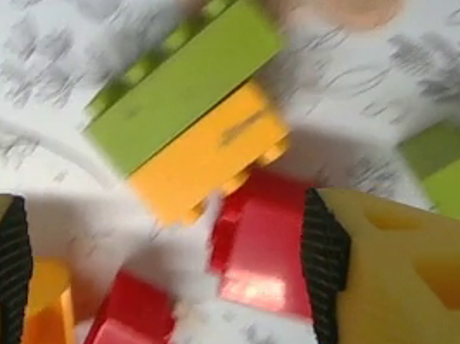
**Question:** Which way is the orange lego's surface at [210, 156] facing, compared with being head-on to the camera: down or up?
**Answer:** Down

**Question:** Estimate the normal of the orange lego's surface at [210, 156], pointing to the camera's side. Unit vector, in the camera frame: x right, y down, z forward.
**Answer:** x=0.03, y=0.35, z=-0.93

